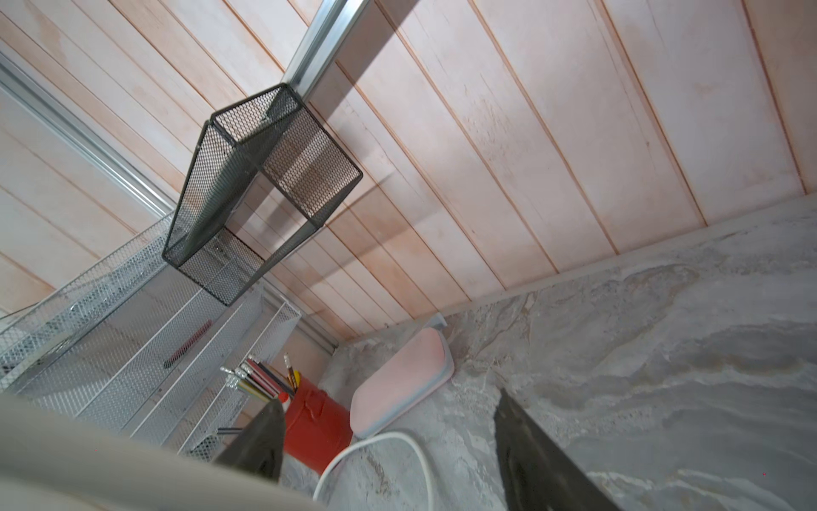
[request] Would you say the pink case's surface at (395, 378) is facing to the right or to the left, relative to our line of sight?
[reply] Left.
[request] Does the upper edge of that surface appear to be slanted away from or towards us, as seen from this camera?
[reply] Away.
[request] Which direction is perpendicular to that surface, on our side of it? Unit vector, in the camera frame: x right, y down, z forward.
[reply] [-0.64, -0.58, -0.50]
